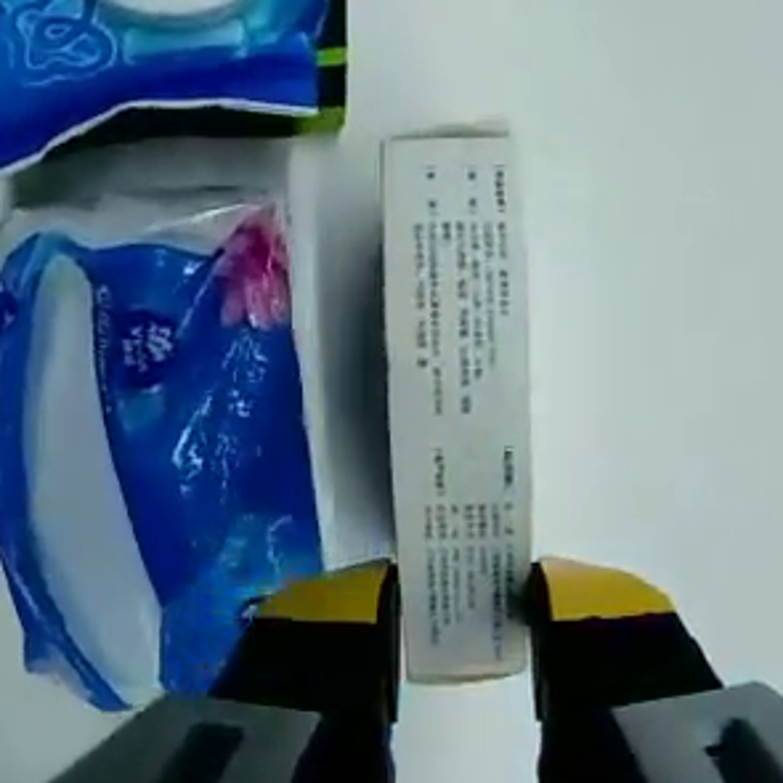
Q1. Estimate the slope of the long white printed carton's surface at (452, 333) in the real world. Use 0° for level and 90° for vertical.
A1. 10°

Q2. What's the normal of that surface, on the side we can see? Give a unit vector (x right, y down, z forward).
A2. [-0.09, 0.11, -0.99]

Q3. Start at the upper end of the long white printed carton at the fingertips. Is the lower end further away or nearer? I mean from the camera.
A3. further away

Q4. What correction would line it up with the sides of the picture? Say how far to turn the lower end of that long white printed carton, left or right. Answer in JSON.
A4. {"turn": "left", "degrees": 2}

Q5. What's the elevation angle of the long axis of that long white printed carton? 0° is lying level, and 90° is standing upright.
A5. 1°

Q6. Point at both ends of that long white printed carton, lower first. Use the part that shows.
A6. (470, 683) and (447, 131)

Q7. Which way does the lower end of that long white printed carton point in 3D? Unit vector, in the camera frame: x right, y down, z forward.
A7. [0.05, 0.99, 0.12]

